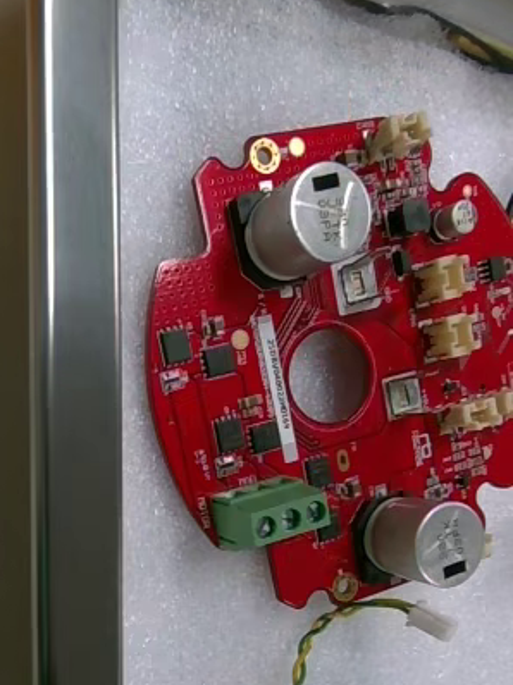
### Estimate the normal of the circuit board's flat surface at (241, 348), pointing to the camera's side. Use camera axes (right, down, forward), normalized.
(0.57, -0.16, -0.81)

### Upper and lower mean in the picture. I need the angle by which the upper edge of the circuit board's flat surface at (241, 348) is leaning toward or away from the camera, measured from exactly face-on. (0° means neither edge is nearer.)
10° away from the camera

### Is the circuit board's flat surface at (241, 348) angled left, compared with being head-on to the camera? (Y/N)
N

